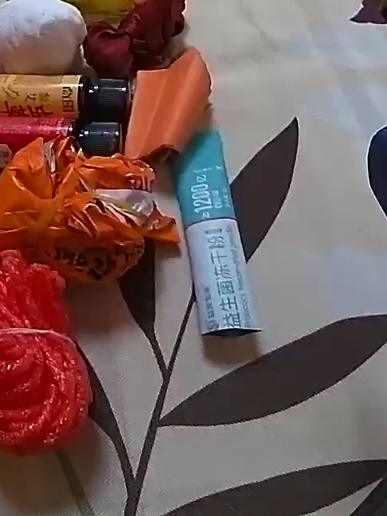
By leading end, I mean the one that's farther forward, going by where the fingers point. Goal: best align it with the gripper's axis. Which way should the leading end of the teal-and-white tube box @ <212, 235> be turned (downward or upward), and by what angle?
turn it 15° down
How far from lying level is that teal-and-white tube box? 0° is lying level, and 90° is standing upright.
8°
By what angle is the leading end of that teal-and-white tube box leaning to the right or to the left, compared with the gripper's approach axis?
5° left
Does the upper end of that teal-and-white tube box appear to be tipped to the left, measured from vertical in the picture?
yes
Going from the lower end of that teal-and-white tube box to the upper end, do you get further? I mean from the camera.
yes
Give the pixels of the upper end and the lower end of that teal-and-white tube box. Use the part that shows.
<194, 133> and <230, 336>
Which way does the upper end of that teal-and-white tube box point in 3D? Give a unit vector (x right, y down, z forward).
x=-0.12, y=-0.87, z=0.48
